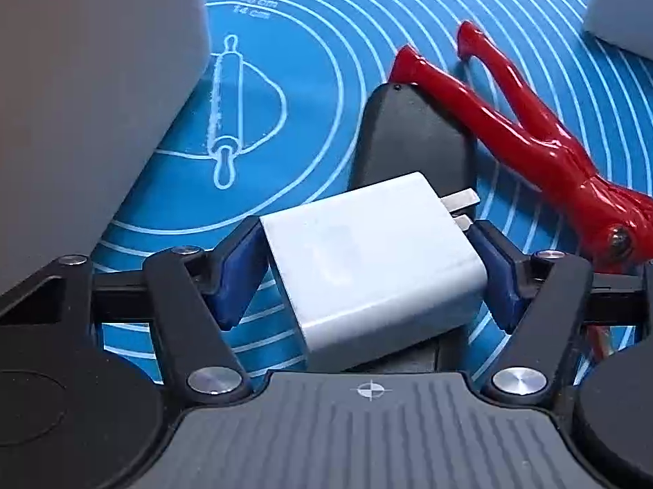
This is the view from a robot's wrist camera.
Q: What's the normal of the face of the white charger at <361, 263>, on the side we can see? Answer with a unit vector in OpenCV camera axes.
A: (-0.09, -0.59, -0.80)
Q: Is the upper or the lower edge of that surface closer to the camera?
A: Lower.
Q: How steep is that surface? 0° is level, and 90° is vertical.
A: 11°.
